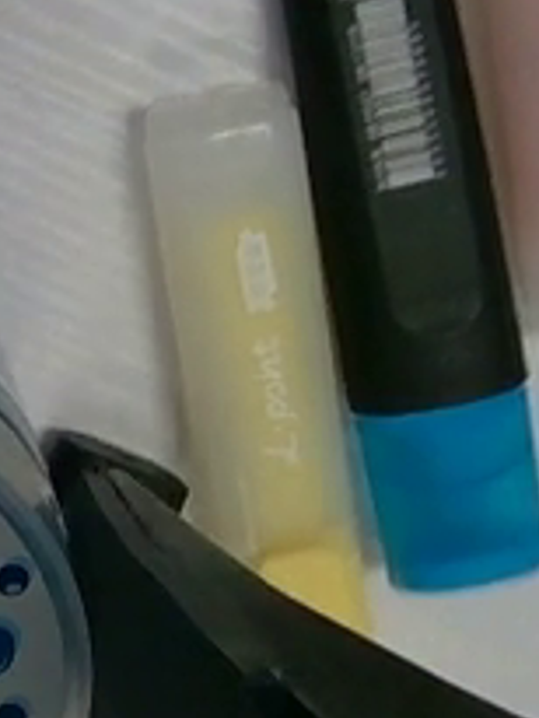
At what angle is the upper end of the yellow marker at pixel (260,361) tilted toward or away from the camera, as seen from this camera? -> 15 degrees toward
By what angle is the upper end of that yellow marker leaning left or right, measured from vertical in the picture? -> 9 degrees left
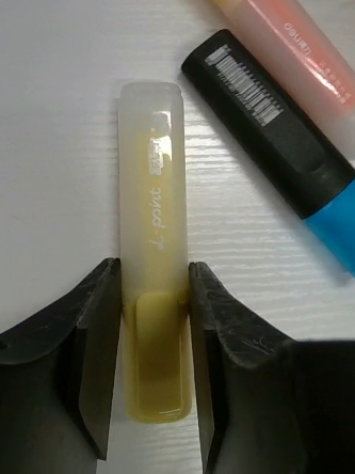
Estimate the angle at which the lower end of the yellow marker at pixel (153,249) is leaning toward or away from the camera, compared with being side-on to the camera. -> 3 degrees toward
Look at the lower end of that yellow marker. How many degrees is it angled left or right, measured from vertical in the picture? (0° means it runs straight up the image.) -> 2 degrees right
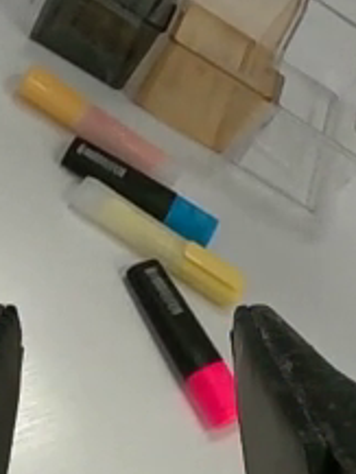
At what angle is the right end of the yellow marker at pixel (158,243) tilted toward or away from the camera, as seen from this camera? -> 3 degrees away
